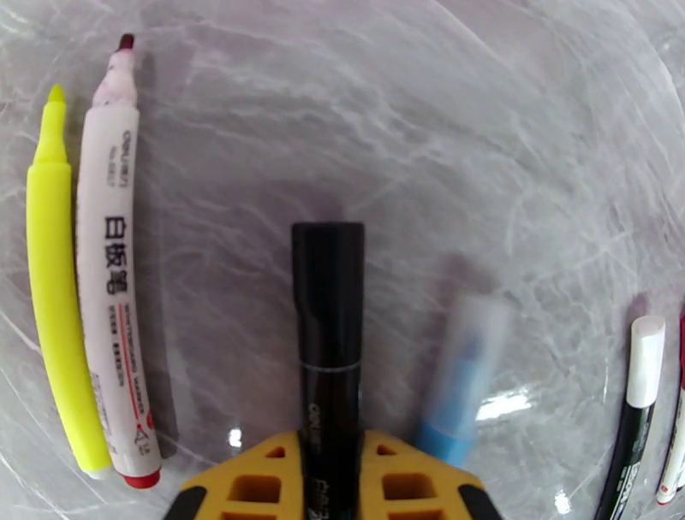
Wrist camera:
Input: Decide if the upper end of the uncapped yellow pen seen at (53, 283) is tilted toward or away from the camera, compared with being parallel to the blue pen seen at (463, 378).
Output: Away
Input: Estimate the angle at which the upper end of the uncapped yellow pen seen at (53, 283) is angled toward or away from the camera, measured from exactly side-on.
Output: 6° toward
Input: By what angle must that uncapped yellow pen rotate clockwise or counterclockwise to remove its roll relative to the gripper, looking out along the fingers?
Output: Turn it 2° clockwise
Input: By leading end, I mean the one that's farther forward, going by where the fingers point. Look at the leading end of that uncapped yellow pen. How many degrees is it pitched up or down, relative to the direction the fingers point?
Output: 67° up
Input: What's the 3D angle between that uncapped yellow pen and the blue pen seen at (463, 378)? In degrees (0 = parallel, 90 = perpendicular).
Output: 11°
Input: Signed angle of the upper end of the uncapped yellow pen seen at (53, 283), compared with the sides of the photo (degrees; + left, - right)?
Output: 5
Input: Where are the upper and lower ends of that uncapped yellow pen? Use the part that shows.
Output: (66, 85) and (100, 476)
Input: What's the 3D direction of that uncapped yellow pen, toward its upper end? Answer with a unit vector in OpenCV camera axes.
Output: [-0.02, -1.00, -0.06]
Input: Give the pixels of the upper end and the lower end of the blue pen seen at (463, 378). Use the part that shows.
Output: (484, 292) and (436, 461)
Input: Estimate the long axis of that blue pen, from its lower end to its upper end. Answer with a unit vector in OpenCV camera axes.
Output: [0.16, -0.98, -0.07]
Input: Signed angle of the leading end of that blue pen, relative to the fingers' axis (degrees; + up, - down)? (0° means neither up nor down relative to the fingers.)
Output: 69
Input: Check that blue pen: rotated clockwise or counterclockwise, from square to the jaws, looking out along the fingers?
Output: Clockwise
